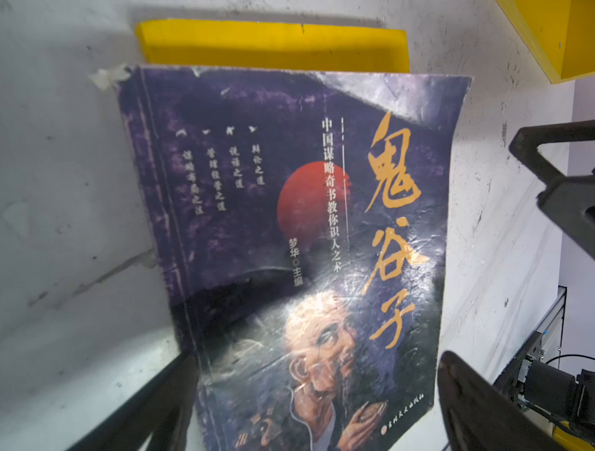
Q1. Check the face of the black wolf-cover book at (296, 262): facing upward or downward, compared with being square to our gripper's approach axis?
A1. Up.

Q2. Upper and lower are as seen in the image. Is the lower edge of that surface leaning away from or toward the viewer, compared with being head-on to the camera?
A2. Away.

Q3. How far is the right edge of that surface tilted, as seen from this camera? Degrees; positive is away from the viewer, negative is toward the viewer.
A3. 25

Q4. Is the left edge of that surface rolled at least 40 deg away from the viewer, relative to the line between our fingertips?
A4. No.

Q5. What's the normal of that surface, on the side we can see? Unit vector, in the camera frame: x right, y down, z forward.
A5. (0.41, 0.16, -0.90)

